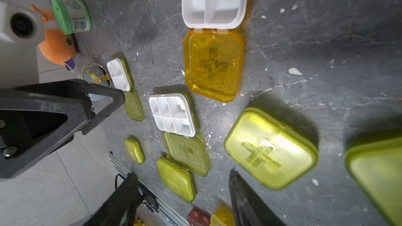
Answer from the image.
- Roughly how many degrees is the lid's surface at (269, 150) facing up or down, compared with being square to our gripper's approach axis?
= down by 1 degree
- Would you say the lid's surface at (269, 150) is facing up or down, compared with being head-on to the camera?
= down
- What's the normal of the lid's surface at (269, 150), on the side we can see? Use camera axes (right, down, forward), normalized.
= [-0.58, 0.42, -0.69]
